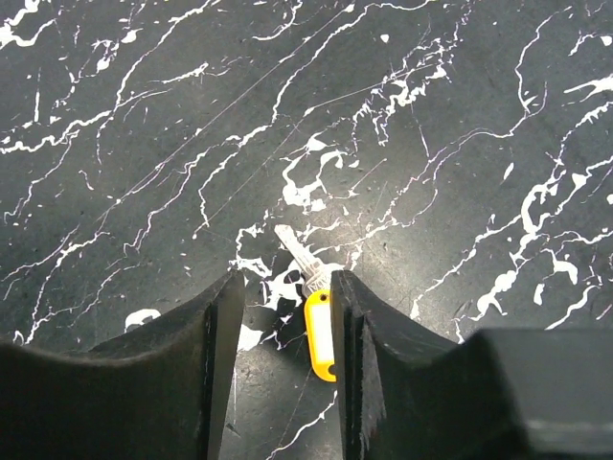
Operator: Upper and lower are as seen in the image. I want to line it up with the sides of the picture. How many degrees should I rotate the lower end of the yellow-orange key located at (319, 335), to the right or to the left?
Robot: turn it to the left by 4 degrees
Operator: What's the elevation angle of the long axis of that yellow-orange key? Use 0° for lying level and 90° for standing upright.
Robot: 2 degrees
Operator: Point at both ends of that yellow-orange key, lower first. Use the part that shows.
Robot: (323, 382) and (316, 290)
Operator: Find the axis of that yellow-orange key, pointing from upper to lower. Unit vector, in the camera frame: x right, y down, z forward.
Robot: (0.08, 1.00, -0.04)
